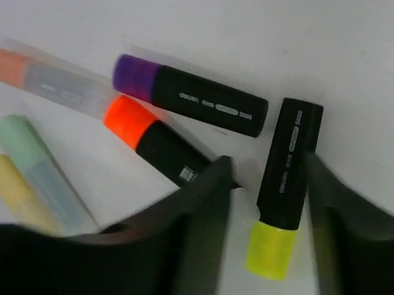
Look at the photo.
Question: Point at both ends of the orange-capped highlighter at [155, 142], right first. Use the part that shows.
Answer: [198, 177] and [109, 105]

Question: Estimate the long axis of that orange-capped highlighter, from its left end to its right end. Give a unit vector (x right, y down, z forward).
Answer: [0.74, 0.60, -0.31]

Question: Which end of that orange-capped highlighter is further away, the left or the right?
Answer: the left end

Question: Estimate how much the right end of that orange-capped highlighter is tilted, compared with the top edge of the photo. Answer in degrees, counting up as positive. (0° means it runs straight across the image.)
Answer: -39

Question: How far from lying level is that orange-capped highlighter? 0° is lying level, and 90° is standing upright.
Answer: 2°

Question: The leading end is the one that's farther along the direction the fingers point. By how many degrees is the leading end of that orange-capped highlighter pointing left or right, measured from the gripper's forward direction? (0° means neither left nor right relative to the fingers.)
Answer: left by 55°

